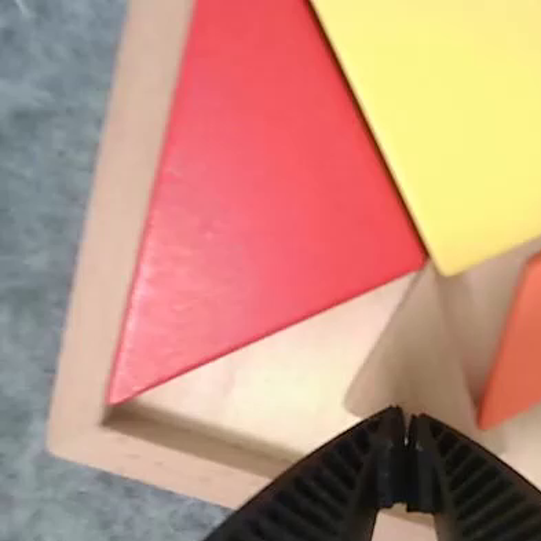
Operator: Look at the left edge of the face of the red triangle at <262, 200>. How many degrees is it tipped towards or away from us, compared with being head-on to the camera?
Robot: away by 14 degrees
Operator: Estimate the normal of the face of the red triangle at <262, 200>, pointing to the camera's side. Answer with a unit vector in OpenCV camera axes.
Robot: (-0.24, 0.22, -0.95)
